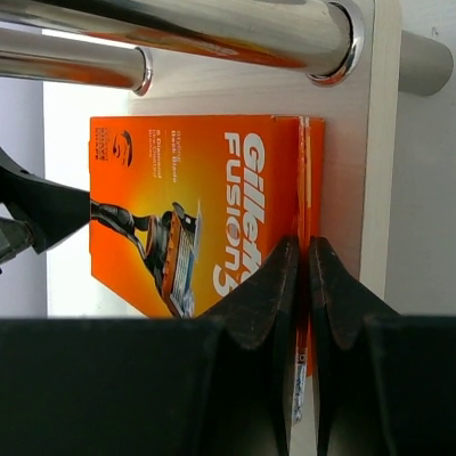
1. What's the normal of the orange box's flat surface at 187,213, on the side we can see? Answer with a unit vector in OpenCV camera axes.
(-0.83, 0.11, -0.55)
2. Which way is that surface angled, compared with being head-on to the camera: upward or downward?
Downward
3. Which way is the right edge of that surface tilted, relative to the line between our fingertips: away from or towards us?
Towards us
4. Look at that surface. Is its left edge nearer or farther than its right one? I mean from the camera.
Farther
